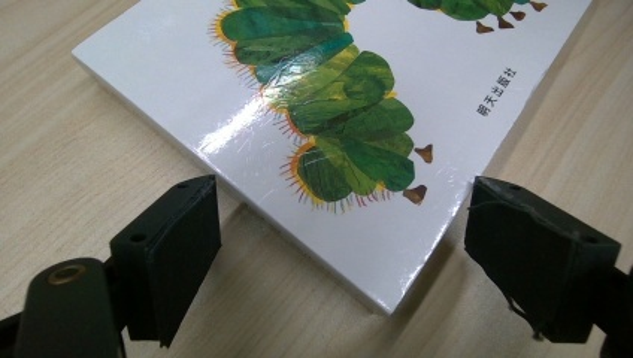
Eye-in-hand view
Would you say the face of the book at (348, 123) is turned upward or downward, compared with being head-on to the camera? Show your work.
Normal (right, down, forward): x=0.06, y=-0.34, z=-0.94
Result: upward
